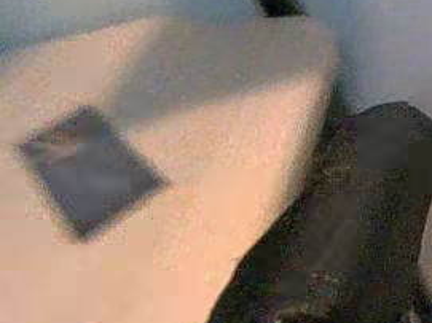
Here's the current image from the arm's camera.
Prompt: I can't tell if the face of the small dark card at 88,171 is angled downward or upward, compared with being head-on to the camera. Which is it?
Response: Up.

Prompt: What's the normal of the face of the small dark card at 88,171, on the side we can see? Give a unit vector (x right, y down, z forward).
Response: [-0.41, -0.71, -0.57]

